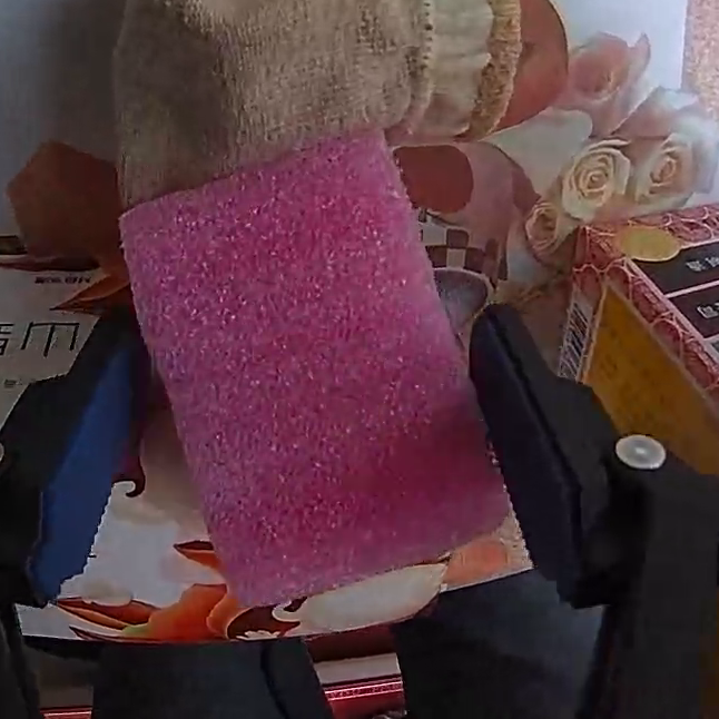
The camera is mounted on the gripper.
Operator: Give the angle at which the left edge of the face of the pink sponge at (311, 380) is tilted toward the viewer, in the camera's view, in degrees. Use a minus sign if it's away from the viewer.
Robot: 1
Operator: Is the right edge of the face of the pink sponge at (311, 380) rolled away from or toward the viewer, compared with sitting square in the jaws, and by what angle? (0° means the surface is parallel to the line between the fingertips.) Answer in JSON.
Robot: {"direction": "none", "degrees": 0}
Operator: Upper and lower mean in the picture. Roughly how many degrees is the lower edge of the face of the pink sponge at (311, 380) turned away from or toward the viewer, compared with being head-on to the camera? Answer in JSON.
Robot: {"direction": "toward", "degrees": 2}
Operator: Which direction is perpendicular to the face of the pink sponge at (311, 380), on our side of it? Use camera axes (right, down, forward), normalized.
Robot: x=0.09, y=-0.06, z=-0.99
